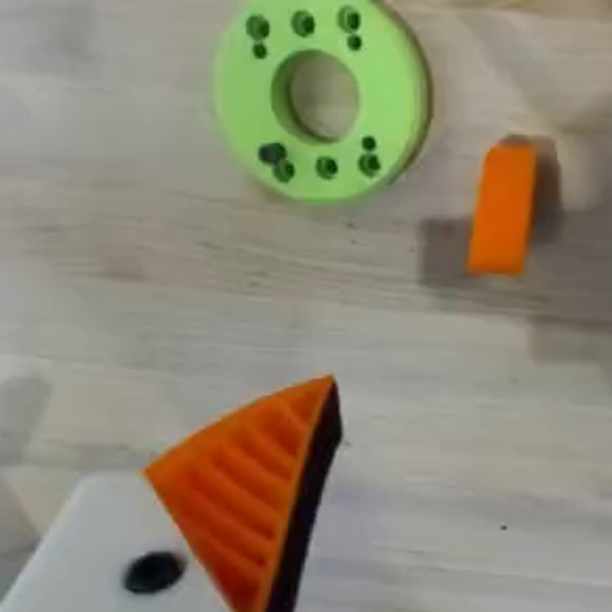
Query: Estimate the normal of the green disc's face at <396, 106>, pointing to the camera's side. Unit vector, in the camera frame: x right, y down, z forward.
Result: (-0.32, 0.29, -0.90)
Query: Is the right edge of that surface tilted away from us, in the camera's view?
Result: No
